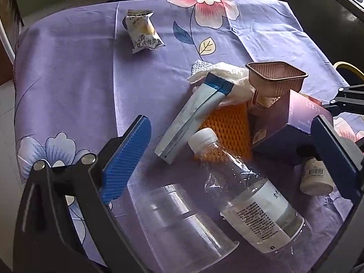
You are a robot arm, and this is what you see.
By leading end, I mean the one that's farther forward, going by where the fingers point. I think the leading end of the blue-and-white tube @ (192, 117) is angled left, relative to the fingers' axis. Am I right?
Nope.
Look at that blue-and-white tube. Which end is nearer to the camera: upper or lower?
Lower.
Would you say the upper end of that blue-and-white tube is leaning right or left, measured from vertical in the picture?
Right.
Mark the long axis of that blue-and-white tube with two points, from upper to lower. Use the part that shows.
(225, 77) and (159, 157)
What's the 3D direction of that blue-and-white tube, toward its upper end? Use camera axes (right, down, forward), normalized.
x=0.62, y=-0.76, z=0.20
